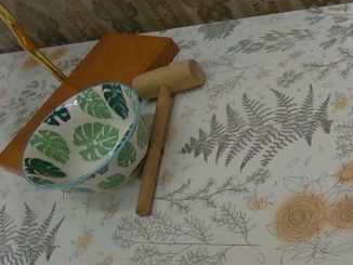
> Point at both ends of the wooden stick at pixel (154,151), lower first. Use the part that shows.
(142,216) and (168,86)
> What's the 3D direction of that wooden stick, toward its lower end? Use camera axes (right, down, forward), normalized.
x=-0.15, y=0.76, z=-0.63
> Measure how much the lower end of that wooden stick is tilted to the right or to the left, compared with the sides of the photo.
left by 11 degrees
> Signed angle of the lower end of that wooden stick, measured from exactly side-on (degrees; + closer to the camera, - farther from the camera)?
37
